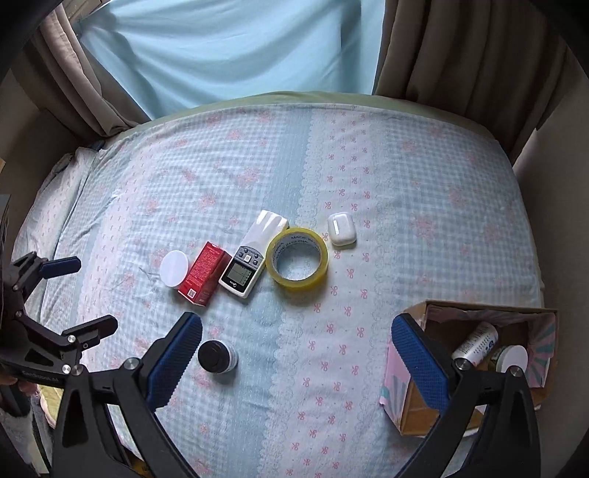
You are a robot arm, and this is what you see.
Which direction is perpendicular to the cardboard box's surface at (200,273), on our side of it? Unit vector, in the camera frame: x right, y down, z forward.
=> (-0.11, -0.38, -0.92)
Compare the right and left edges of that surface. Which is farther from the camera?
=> left
